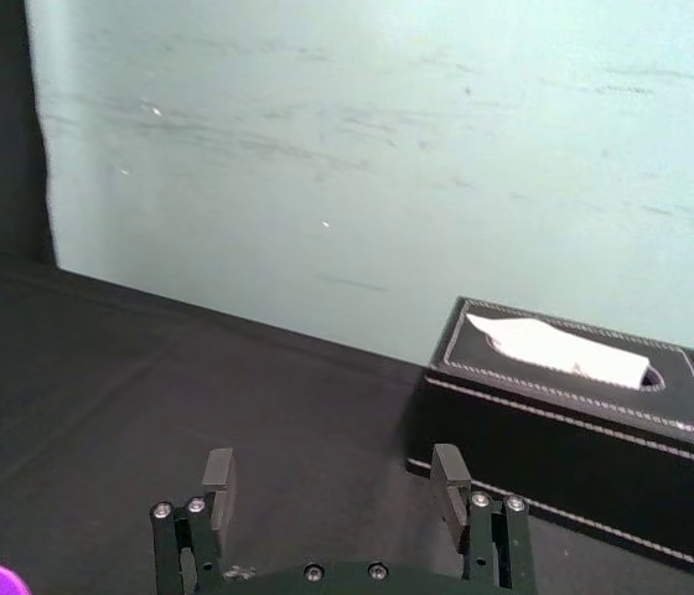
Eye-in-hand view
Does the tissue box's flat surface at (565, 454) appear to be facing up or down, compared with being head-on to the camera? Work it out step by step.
Normal (right, down, forward): (-0.35, 0.40, -0.85)
Result: Down.
